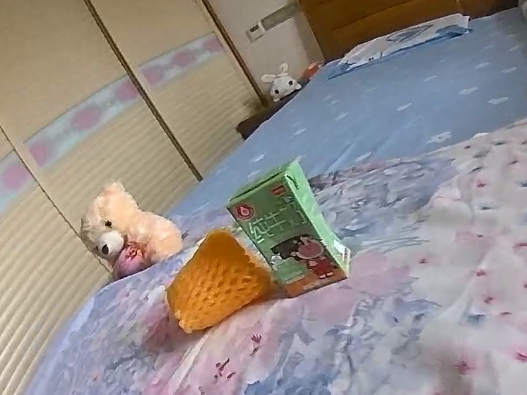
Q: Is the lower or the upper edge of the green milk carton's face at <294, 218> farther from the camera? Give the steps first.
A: Normal (right, down, forward): [-0.30, 0.43, -0.85]
Result: Lower.
